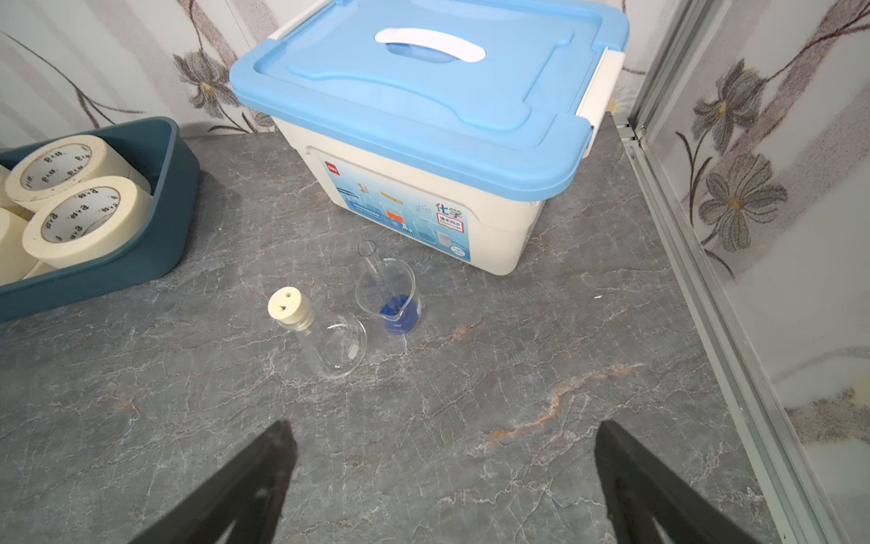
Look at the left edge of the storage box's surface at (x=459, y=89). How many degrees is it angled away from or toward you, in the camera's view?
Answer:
Away by 4 degrees.
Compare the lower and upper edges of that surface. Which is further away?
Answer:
Upper.
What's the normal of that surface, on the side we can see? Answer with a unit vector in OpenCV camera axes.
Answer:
[-0.10, -0.48, -0.87]
